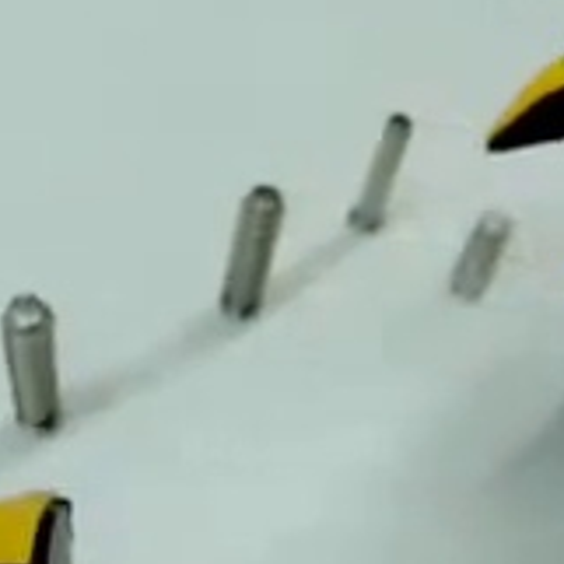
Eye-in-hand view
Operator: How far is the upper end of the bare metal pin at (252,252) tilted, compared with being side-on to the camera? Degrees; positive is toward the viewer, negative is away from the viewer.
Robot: 44
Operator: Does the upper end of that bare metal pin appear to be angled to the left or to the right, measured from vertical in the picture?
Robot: to the right
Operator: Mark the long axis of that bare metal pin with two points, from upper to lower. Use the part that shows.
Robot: (268,186) and (236,317)
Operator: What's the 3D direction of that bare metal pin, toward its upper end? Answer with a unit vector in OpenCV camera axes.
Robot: [0.19, -0.68, -0.71]
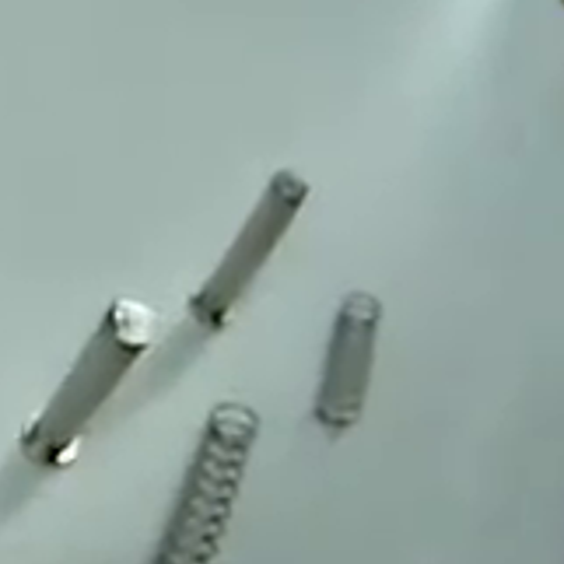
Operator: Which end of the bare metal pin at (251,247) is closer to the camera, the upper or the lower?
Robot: the upper end
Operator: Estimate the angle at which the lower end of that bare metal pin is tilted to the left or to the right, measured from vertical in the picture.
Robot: 34 degrees to the left
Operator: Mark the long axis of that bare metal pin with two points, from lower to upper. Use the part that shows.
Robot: (201,318) and (297,175)
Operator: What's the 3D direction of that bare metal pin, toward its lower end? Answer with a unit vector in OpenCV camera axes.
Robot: [-0.50, 0.60, 0.63]
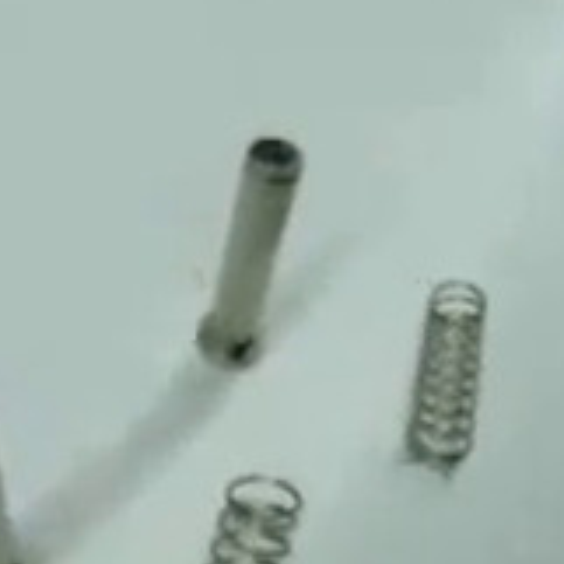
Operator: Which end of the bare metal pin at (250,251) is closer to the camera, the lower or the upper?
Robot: the upper end
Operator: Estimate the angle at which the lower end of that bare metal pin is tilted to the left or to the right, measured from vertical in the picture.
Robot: 14 degrees to the left
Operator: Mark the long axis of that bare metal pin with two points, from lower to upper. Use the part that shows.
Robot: (222,365) and (279,138)
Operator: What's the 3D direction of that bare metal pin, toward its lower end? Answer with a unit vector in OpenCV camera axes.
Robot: [-0.21, 0.68, 0.70]
